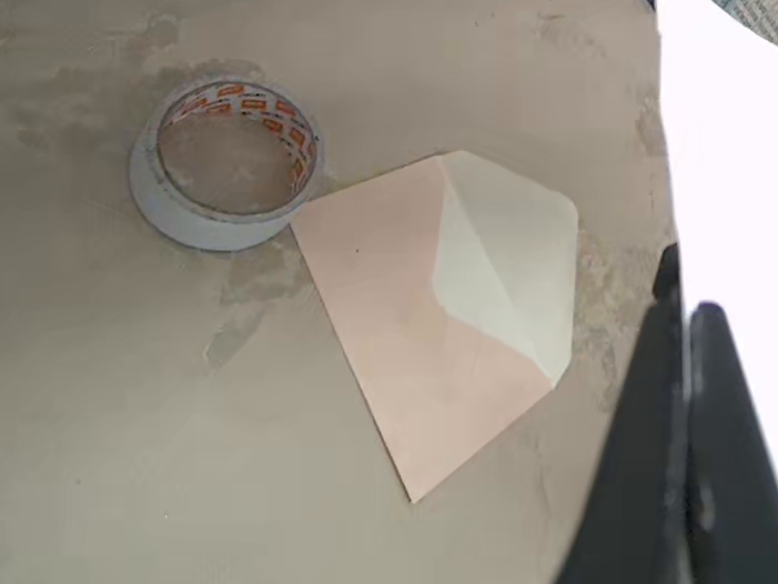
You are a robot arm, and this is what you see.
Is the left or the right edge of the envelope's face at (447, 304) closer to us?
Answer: The left edge
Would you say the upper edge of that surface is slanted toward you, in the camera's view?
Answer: Nope
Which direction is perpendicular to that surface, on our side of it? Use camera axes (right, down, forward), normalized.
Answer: (0.43, -0.43, -0.79)
